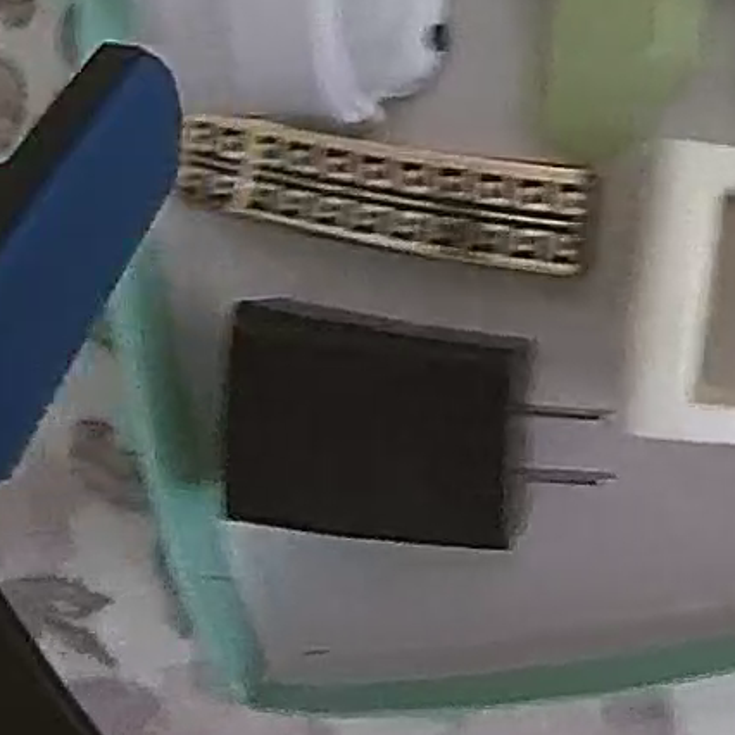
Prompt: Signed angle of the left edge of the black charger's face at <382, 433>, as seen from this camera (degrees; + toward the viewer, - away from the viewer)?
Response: -14

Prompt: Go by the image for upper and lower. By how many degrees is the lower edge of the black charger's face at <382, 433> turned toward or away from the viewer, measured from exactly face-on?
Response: 11 degrees away from the viewer.

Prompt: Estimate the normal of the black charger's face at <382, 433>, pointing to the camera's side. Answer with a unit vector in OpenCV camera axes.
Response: [-0.26, 0.12, -0.96]

